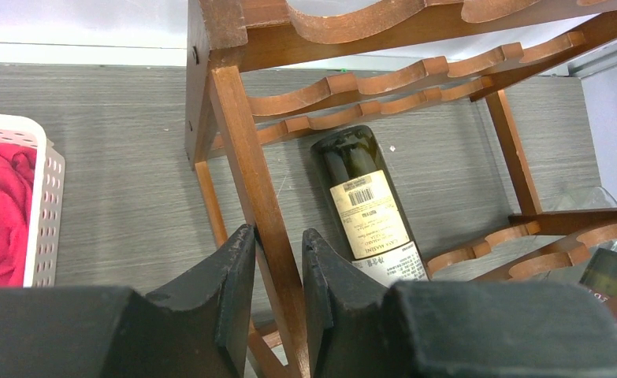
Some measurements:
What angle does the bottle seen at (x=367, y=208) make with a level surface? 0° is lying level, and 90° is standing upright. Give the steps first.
Ends: upper (x=341, y=130); lower (x=395, y=289)
Axis, lower to upper (right, down, forward): (-0.31, -0.95, 0.05)
Up: (0.35, -0.11, -0.93)
Result: 3 degrees.
